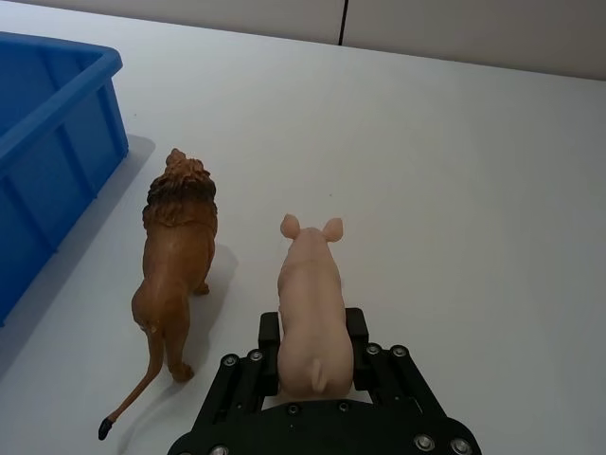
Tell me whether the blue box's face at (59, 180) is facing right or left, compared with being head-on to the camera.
Right.
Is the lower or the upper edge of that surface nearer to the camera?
The upper edge.
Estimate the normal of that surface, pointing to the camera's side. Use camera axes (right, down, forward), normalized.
[0.98, 0.18, 0.07]
